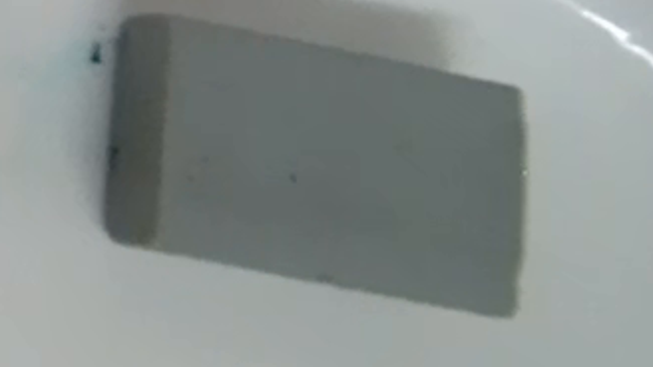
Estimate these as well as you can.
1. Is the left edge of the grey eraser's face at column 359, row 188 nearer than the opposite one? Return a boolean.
true
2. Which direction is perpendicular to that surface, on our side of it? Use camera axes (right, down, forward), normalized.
x=0.69, y=0.14, z=-0.71
